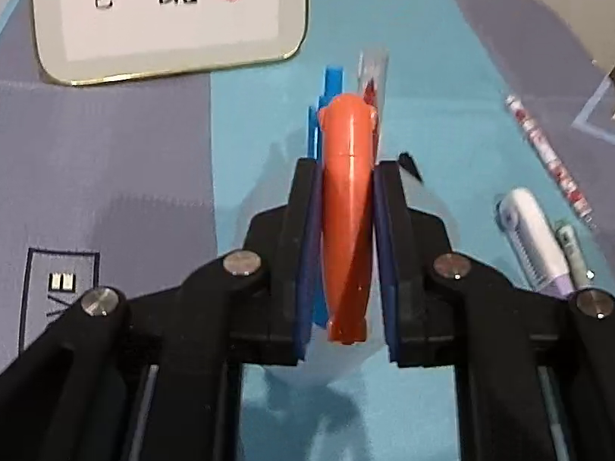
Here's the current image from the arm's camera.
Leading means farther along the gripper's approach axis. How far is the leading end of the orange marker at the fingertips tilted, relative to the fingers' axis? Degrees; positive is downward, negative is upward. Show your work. Ends: upper (346, 93); lower (350, 345)
Axis, lower to upper (right, down, forward): x=0.01, y=-0.99, z=0.11
Fingers: x=0.08, y=-0.60, z=0.80
Result: -47
